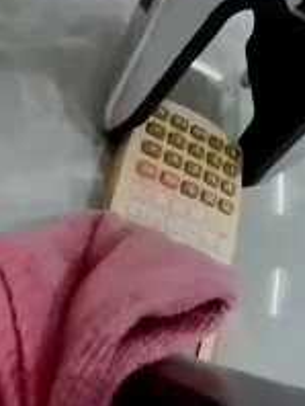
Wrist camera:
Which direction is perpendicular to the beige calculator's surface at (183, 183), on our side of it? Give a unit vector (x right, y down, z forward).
(0.55, -0.17, -0.82)
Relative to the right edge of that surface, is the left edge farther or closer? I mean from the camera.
Closer.
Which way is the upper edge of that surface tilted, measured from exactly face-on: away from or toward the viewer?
Away from the viewer.
